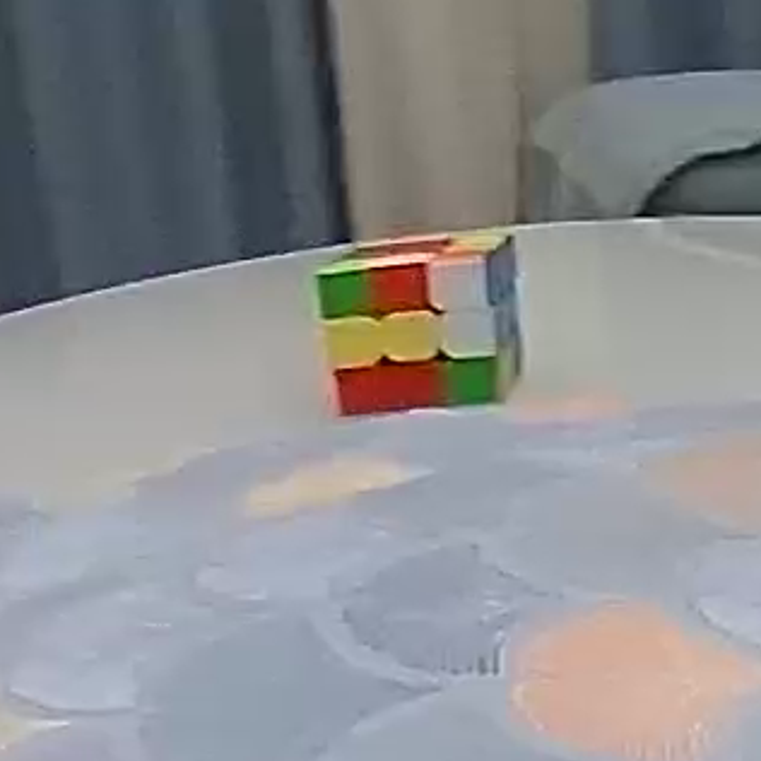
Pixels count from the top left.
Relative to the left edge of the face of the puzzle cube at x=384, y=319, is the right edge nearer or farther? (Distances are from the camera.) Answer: nearer
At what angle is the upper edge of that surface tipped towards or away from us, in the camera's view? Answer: 8 degrees towards
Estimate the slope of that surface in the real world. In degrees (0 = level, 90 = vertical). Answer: 85 degrees
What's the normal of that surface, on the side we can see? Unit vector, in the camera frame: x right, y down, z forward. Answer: (-0.17, 0.17, -0.97)
